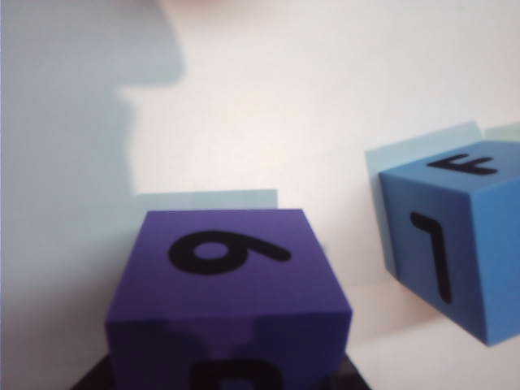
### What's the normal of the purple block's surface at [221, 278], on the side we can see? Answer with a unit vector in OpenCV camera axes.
x=0.05, y=-0.93, z=-0.37

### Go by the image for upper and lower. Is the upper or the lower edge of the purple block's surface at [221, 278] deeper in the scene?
upper

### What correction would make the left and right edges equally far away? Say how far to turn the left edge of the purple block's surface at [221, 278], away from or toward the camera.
0°

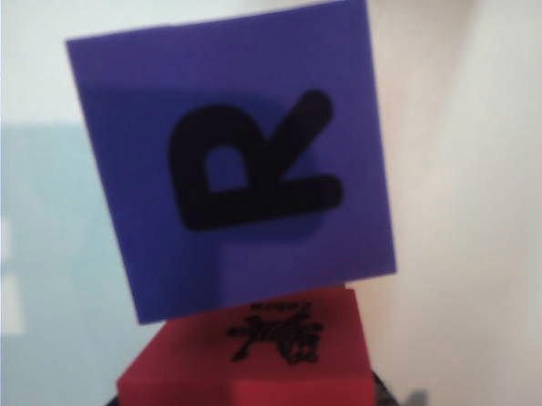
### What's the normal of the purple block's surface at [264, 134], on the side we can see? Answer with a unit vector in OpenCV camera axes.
x=0.04, y=0.10, z=-0.99

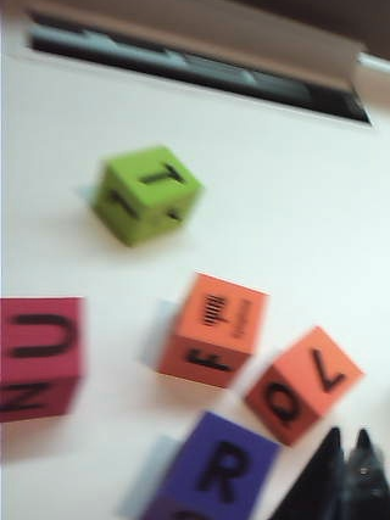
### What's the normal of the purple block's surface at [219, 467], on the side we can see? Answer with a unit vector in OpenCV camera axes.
x=0.26, y=-0.58, z=-0.77

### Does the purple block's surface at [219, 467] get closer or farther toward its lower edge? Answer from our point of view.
closer

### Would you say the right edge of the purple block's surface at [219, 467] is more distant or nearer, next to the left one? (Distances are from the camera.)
more distant

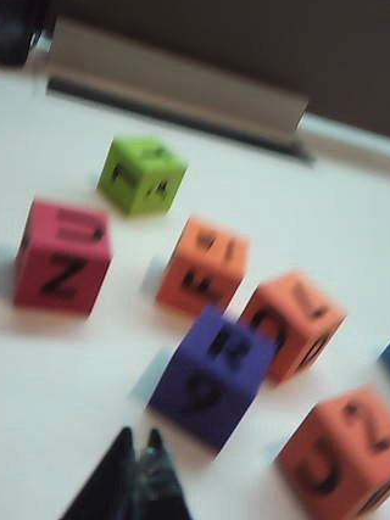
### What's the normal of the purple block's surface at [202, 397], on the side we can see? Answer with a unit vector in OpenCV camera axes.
x=-0.32, y=0.44, z=-0.84

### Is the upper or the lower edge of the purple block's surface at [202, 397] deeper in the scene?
lower

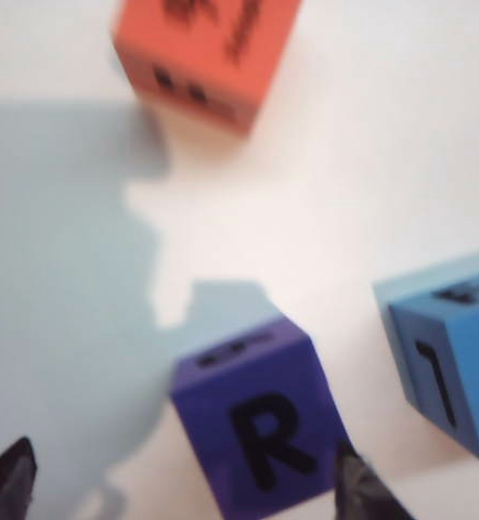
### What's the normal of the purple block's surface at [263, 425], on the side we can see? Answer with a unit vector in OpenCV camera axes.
x=0.06, y=0.05, z=-1.00

